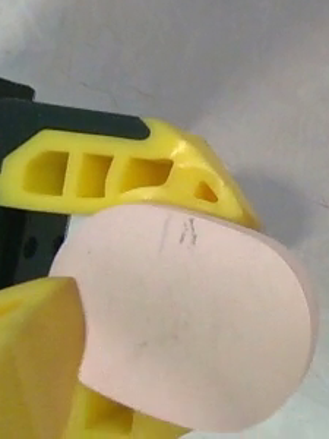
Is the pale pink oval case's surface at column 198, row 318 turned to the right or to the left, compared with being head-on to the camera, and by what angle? left by 22 deg
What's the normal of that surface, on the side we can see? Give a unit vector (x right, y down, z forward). [-0.43, 0.01, -0.90]
